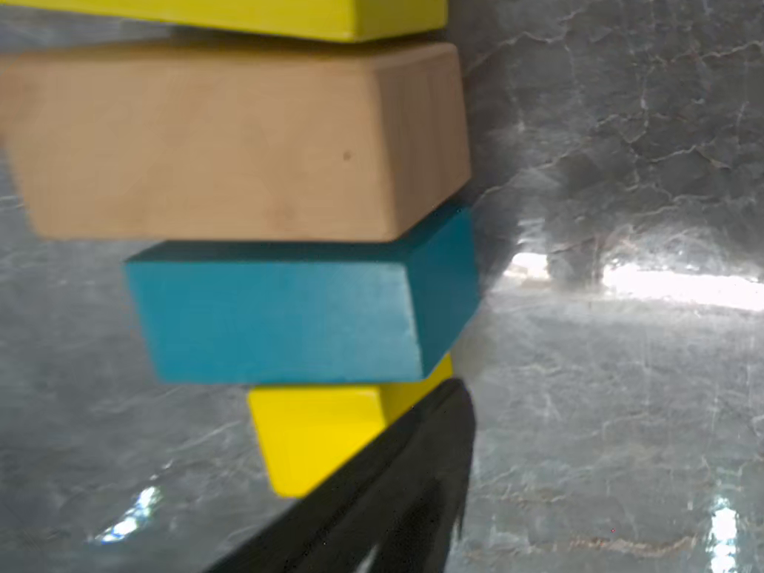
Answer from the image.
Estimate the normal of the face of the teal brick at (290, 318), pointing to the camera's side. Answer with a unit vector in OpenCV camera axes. [-0.49, 0.49, -0.72]
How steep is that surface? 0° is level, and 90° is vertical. 2 degrees
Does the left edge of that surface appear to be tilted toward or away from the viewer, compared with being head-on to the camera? away from the viewer
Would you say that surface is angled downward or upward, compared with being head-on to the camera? downward
